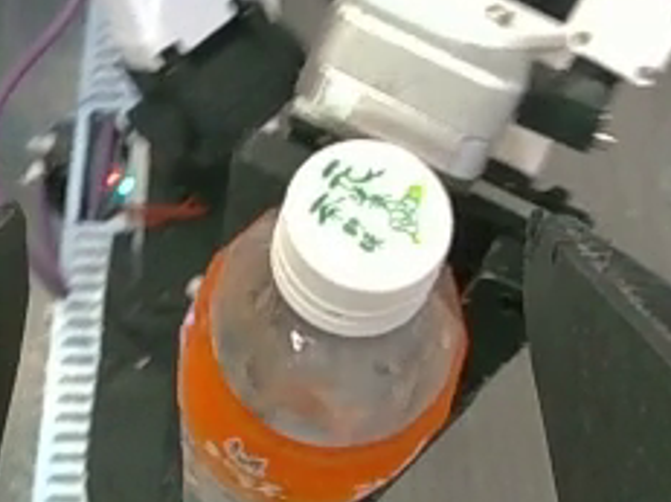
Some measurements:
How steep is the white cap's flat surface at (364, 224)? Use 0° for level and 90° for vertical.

4°.

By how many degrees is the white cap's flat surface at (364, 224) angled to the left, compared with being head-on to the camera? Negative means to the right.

-7

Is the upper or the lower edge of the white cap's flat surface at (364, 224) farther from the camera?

Upper.

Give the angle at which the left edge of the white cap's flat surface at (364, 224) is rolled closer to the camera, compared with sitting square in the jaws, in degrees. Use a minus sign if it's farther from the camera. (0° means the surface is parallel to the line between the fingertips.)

3

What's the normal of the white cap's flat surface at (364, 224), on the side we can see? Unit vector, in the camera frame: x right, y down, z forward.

x=0.08, y=-0.37, z=-0.93

